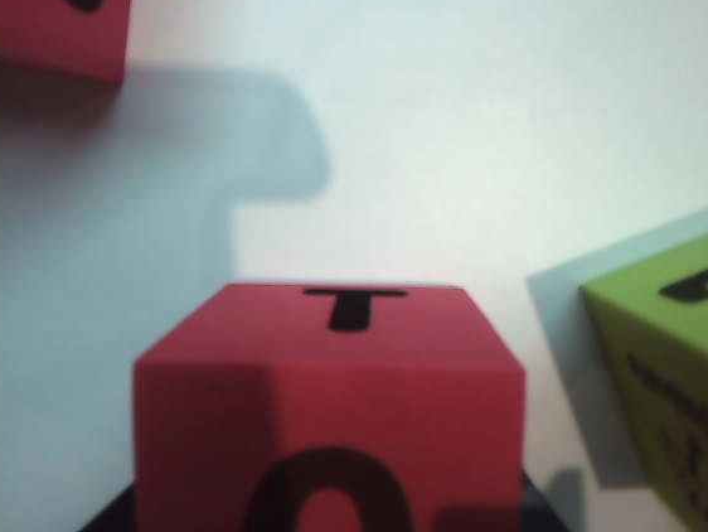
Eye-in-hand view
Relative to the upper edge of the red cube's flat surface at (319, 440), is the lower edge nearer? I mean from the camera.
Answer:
Nope.
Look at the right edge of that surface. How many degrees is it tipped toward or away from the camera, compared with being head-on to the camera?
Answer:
Toward by 5°.
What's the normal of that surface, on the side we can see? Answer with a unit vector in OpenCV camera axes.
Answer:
x=-0.03, y=0.15, z=-0.99
